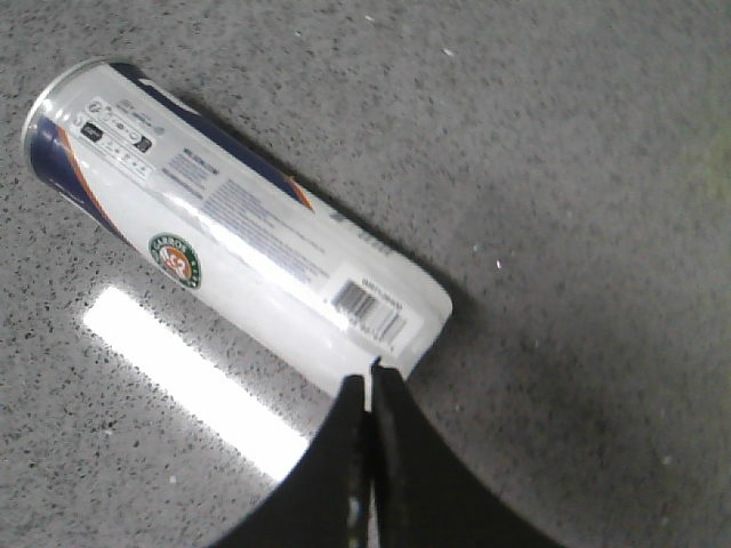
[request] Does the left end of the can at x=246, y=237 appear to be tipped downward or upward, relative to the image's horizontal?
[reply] upward
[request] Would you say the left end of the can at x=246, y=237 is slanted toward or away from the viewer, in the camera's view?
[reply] away from the viewer
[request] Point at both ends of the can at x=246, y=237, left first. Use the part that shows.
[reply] x=44, y=89 and x=418, y=363
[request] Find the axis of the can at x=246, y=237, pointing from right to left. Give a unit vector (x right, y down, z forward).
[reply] x=-0.81, y=-0.58, z=0.07
